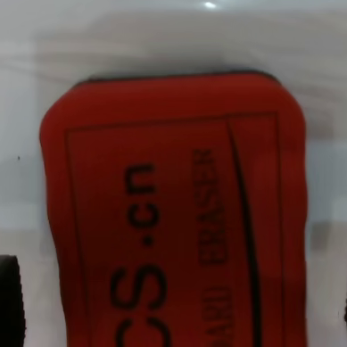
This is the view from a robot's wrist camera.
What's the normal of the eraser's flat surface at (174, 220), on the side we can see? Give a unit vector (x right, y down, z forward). (0.02, 0.24, -0.97)
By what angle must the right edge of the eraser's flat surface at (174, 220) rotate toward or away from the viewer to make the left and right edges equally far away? Turn it toward the viewer by 1°.
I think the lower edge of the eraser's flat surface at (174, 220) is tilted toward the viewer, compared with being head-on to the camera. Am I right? No.
